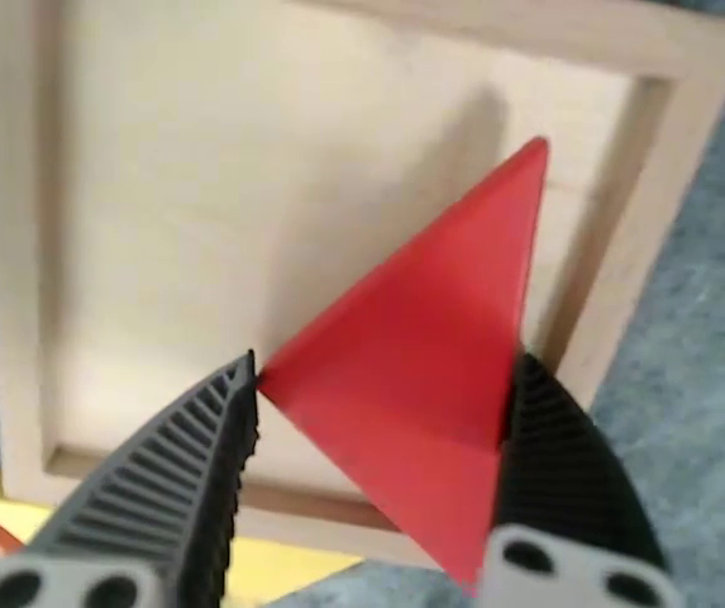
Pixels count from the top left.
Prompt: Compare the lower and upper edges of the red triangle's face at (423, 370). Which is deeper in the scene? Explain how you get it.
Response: Normal (right, down, forward): x=0.00, y=0.45, z=-0.89
Result: Lower.

